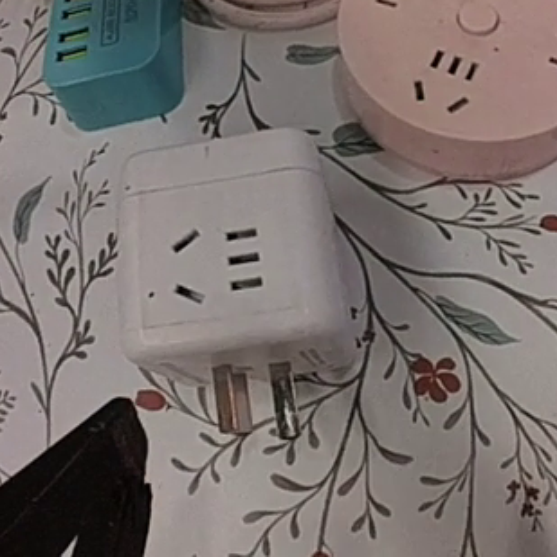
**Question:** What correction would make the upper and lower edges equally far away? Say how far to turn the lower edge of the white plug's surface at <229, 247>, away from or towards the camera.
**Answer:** turn it 20 deg away from the camera

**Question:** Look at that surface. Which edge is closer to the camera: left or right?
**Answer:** the right edge

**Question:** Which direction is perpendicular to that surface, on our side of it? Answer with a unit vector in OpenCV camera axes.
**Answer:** [-0.17, -0.29, -0.94]

